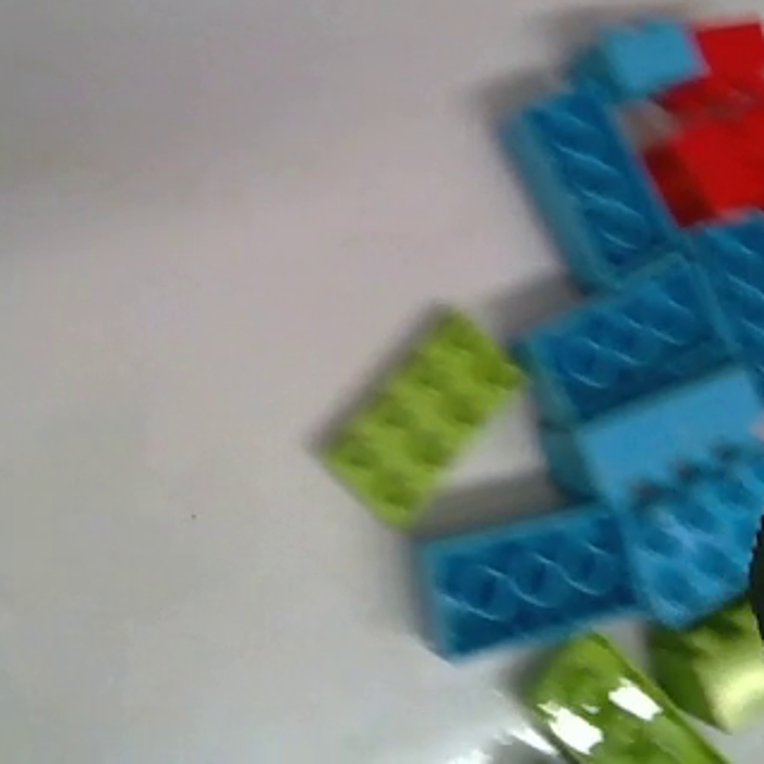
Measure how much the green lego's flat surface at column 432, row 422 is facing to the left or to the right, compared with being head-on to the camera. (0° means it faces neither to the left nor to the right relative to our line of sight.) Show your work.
Normal (right, down, forward): [0.27, -0.06, -0.96]
Result: Right by 19 deg
